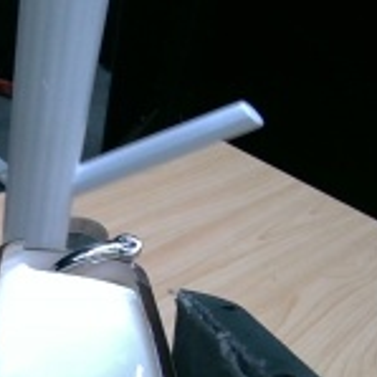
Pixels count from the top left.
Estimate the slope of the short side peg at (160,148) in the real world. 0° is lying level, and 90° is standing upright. 33 degrees
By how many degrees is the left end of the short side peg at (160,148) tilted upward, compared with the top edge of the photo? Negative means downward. -21
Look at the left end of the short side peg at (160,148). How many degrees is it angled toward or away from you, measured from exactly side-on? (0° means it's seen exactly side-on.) 9 degrees away
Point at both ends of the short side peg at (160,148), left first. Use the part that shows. (70,182) and (259,111)
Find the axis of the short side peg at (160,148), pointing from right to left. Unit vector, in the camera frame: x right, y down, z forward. [-0.95, 0.30, 0.12]
